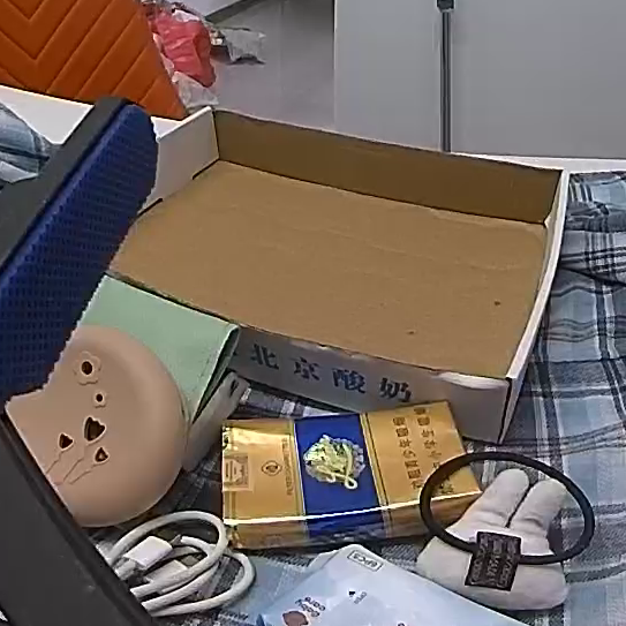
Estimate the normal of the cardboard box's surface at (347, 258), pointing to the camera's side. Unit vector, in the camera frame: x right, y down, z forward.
(-0.03, -0.76, -0.65)
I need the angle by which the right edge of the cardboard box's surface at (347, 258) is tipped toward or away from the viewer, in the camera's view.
0°
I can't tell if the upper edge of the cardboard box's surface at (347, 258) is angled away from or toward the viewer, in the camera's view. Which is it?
away from the viewer
